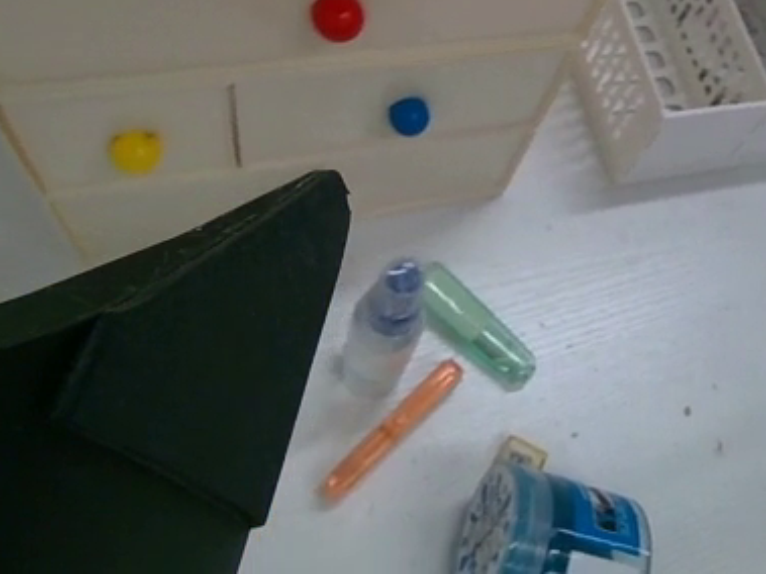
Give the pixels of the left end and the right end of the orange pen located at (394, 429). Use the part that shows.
(323, 497) and (459, 366)
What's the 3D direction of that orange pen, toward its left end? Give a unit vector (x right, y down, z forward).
(-0.75, 0.63, -0.19)
